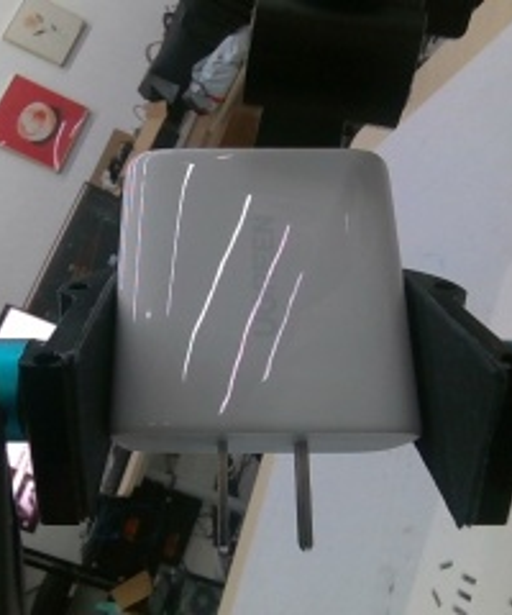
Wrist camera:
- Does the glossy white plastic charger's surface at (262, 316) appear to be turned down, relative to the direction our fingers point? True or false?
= false
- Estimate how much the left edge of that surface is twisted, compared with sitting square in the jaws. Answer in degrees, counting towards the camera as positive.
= -1
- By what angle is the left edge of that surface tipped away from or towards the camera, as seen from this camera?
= 4° towards the camera
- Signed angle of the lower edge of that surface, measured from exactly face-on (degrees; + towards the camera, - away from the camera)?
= 15
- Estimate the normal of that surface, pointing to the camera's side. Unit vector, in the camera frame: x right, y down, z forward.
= [0.06, -0.28, -0.96]
